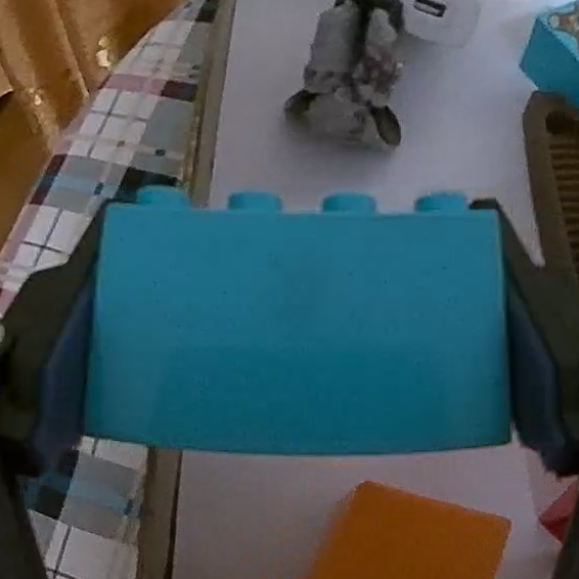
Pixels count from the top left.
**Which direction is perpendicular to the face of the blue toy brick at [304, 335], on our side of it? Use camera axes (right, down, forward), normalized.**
[-0.02, -0.19, -0.98]

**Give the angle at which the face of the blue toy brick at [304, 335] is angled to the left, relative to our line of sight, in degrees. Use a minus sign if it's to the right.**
0

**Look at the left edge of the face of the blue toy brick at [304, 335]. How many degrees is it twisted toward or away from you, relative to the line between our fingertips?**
1° away.

